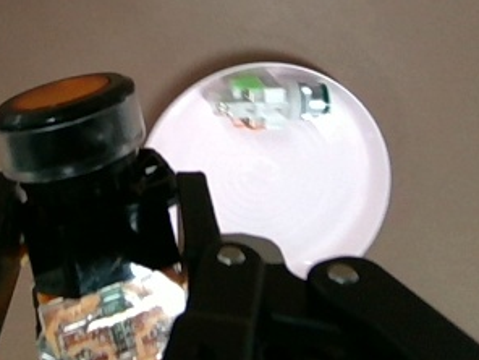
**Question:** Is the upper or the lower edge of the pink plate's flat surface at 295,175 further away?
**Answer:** the lower edge

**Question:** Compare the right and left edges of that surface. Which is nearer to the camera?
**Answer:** the left edge

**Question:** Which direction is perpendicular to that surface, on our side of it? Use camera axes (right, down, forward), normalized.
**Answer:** x=0.12, y=0.40, z=-0.91

